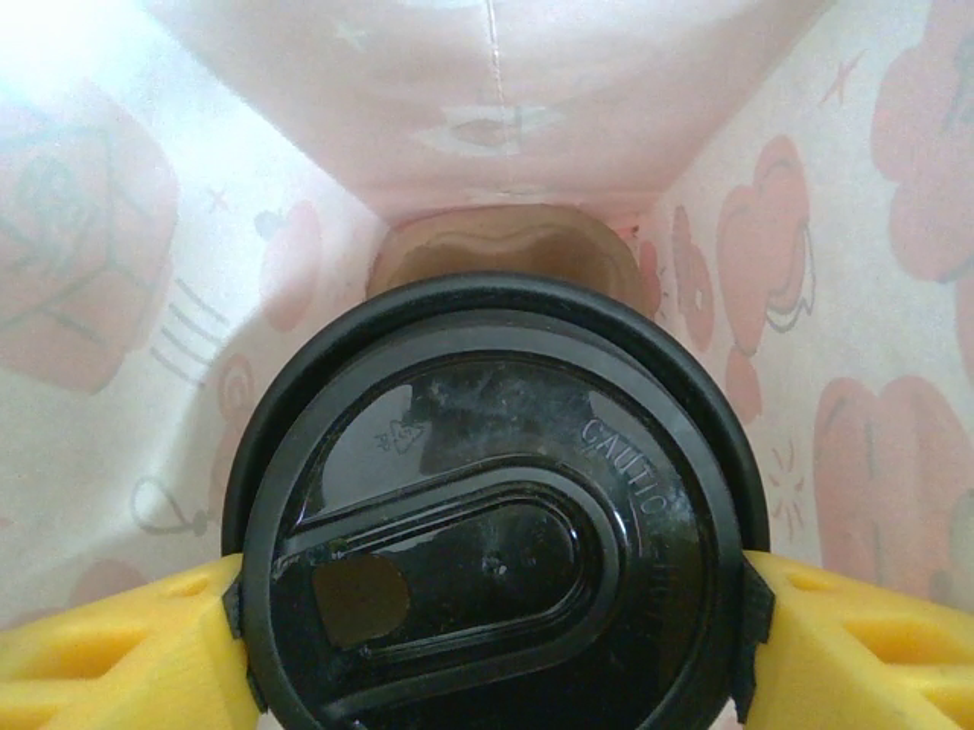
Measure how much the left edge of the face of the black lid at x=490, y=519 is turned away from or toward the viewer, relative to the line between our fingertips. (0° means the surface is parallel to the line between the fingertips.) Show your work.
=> Normal (right, down, forward): x=0.03, y=-0.01, z=-1.00
Line between the fingertips: x=1.00, y=-0.02, z=-0.02
Result: toward the viewer by 3°
